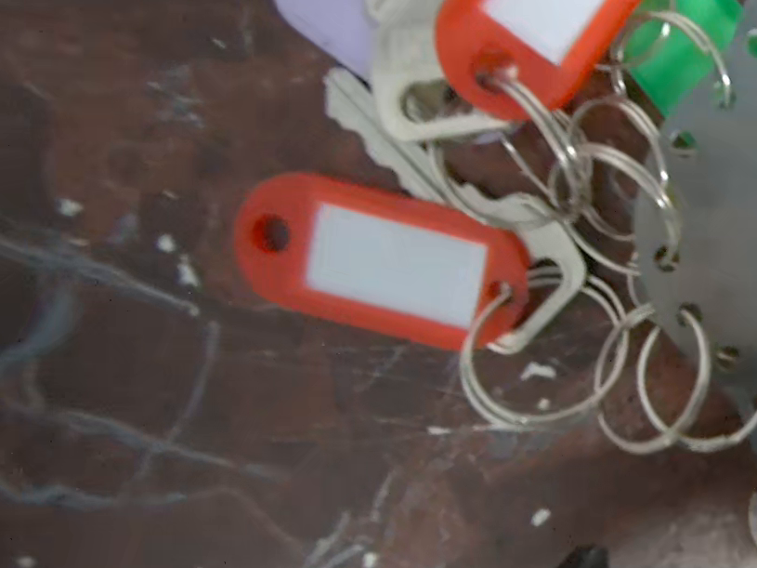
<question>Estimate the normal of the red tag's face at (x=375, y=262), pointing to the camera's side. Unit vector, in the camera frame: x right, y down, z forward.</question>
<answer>[-0.51, 0.14, -0.85]</answer>
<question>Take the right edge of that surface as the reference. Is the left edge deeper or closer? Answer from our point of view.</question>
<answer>Deeper</answer>
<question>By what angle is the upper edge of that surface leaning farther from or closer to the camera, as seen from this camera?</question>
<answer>Closer to the camera by 7°</answer>
